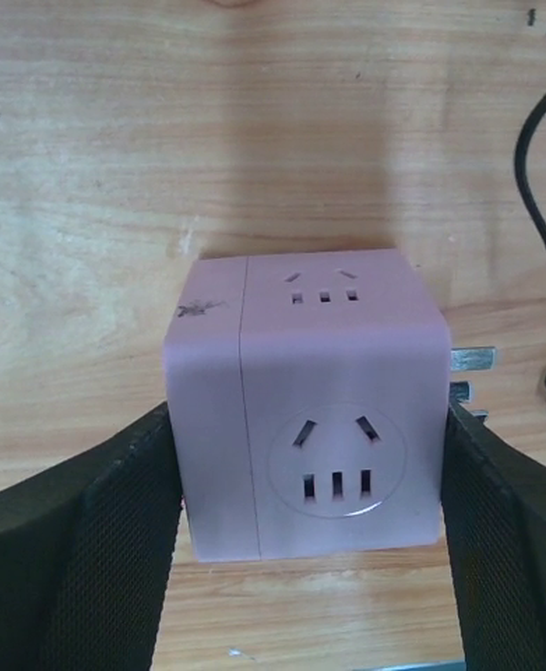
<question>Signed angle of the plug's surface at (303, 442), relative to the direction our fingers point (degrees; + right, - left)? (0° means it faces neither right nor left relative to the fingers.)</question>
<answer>5</answer>
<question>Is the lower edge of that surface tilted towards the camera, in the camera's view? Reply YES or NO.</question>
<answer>NO</answer>
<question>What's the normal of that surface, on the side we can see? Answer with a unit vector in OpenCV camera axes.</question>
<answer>x=-0.03, y=0.40, z=-0.92</answer>
